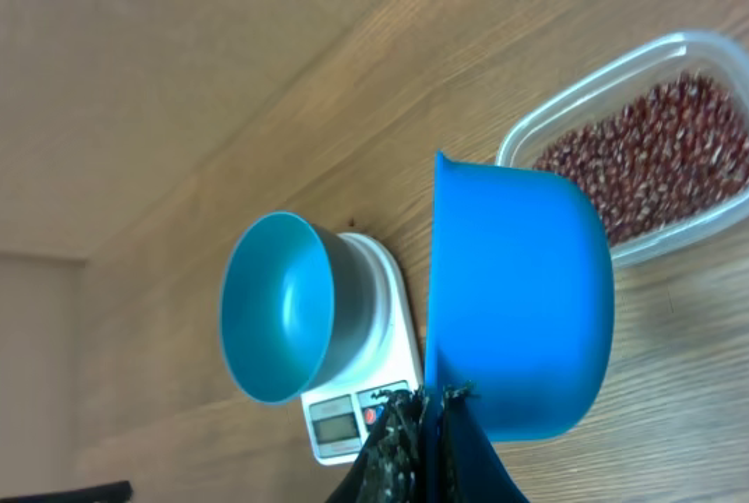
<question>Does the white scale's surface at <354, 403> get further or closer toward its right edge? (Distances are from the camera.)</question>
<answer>closer</answer>
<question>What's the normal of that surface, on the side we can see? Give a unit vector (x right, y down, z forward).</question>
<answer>(-0.66, -0.02, -0.75)</answer>
